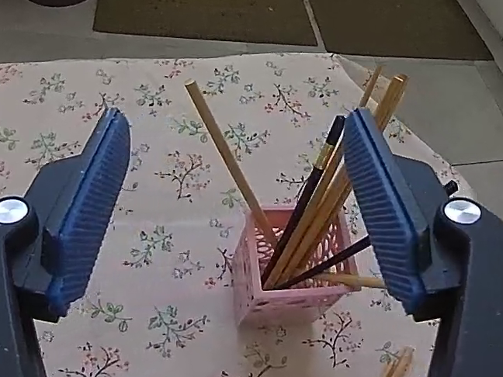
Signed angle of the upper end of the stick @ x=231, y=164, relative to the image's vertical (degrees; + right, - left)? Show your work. Ends: upper x=189, y=81; lower x=275, y=245
Result: -28
